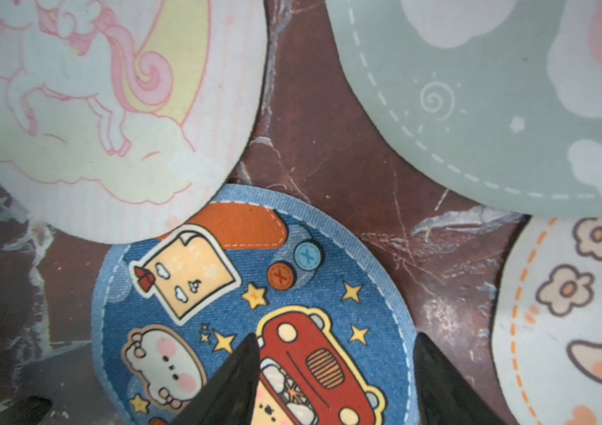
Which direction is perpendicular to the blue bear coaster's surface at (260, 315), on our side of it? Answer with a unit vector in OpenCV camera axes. (-0.27, 0.18, -0.95)
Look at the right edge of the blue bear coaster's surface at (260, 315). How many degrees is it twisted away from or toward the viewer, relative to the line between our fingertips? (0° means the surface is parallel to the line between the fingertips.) Toward by 7°
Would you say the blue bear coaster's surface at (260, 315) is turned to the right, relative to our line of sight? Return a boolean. False
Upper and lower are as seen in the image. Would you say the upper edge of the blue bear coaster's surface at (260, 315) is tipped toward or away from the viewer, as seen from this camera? Toward
